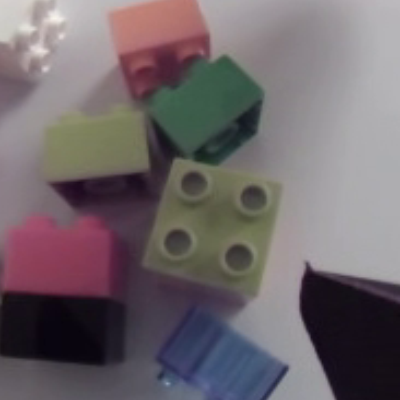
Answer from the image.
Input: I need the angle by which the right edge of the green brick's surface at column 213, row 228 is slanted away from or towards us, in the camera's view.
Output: 1 degree towards.
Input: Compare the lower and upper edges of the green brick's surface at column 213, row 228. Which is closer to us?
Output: Lower.
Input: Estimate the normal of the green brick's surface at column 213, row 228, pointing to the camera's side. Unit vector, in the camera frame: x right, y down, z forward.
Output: [-0.04, -0.27, -0.96]
